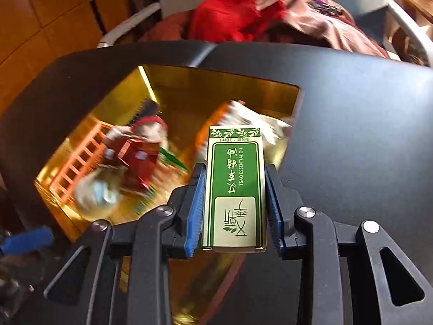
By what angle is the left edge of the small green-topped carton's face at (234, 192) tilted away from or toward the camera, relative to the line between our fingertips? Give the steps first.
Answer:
Normal (right, down, forward): (-0.14, -0.43, -0.89)
Line between the fingertips: (1.00, 0.01, -0.08)
Result: away by 4 degrees
